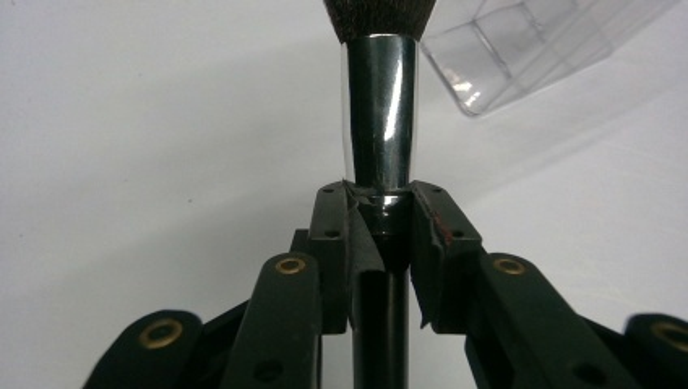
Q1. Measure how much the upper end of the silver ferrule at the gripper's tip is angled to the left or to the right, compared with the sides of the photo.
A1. 1 degree right

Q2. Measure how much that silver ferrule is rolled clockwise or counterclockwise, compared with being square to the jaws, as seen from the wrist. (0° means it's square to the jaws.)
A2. 0 degrees

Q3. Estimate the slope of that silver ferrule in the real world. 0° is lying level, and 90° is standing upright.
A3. 23 degrees

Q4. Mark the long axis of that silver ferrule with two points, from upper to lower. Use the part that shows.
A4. column 381, row 36 and column 378, row 195

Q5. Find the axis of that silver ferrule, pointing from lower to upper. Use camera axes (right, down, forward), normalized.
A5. [0.01, -0.99, -0.11]

